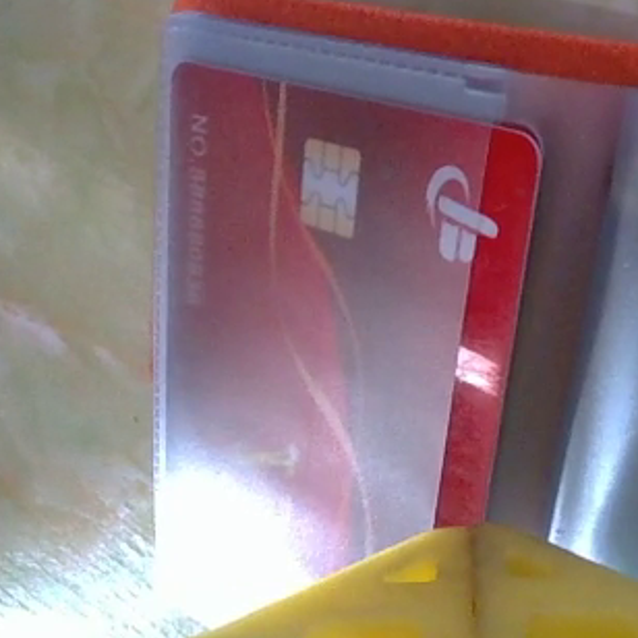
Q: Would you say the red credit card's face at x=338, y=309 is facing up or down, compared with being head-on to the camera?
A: Down
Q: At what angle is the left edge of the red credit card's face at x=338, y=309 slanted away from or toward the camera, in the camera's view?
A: Away by 39°
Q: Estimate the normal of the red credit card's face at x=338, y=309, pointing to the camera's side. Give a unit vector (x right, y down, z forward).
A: (-0.61, 0.31, -0.73)
